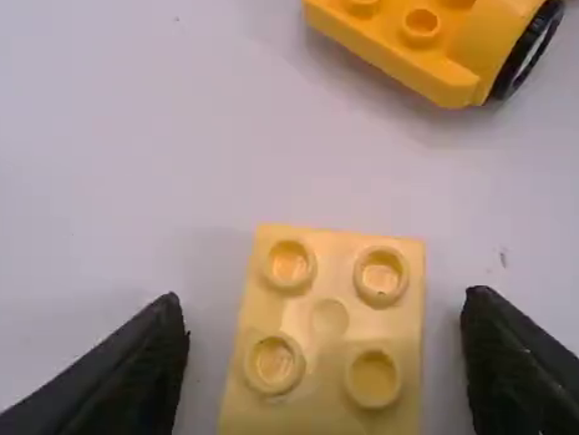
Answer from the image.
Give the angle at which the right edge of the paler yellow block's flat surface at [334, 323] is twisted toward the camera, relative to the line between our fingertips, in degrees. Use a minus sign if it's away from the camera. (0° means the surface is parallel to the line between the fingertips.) 3
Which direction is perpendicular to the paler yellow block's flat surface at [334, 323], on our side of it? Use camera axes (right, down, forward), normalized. x=-0.13, y=-0.33, z=-0.94
